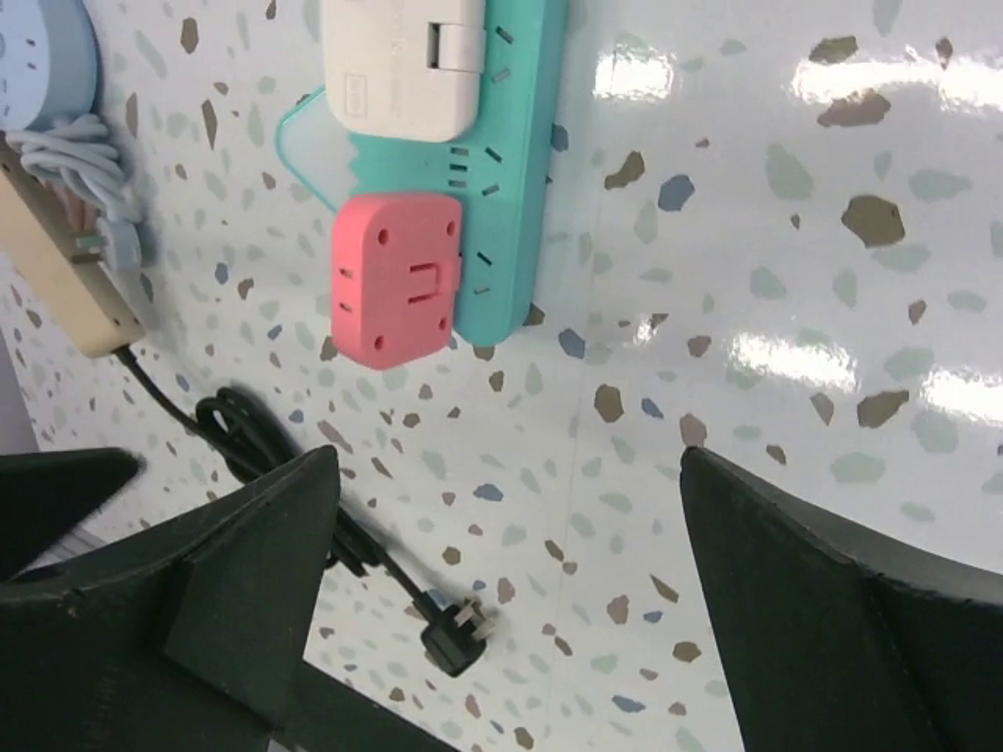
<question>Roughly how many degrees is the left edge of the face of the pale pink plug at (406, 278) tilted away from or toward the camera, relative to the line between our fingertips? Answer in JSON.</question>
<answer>{"direction": "toward", "degrees": 53}</answer>
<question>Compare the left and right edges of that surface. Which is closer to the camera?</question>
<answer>The left edge</answer>
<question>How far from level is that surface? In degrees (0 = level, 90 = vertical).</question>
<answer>82 deg</answer>
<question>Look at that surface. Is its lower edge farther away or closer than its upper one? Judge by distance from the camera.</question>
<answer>Farther away</answer>
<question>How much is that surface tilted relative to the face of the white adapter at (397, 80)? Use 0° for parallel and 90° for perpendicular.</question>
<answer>65 deg</answer>
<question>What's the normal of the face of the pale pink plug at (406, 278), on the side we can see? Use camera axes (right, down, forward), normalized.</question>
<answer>(0.79, 0.33, -0.52)</answer>
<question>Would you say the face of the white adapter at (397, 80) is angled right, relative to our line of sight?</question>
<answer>No</answer>
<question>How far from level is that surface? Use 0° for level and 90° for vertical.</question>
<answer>18 deg</answer>
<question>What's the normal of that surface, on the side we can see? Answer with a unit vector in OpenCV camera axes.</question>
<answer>(-0.21, 0.39, -0.90)</answer>
